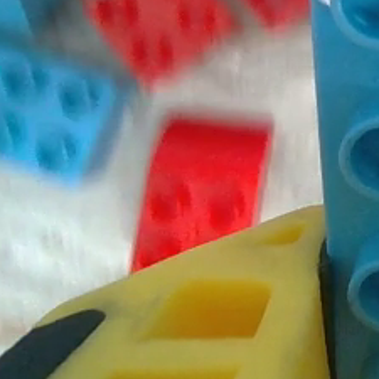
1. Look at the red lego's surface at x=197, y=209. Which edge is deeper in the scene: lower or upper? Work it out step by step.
Normal (right, down, forward): (-0.23, 0.17, -0.96)
Result: lower
